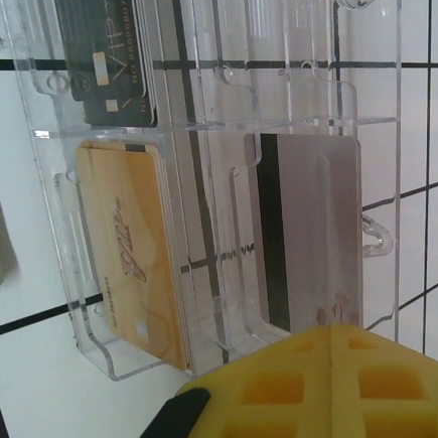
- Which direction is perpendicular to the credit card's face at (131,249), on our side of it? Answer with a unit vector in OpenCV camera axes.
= x=-0.72, y=0.27, z=-0.64
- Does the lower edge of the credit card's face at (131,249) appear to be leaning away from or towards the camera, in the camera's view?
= away from the camera
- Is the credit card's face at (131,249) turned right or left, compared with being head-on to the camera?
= left
